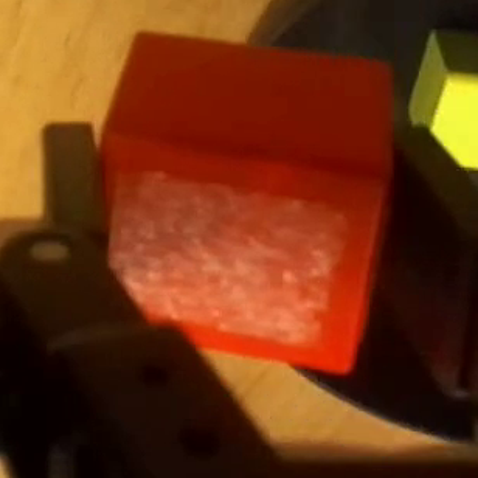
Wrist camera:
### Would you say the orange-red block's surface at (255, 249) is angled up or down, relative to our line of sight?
Down

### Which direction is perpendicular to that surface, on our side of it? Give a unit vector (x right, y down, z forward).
(-0.06, 0.60, -0.79)

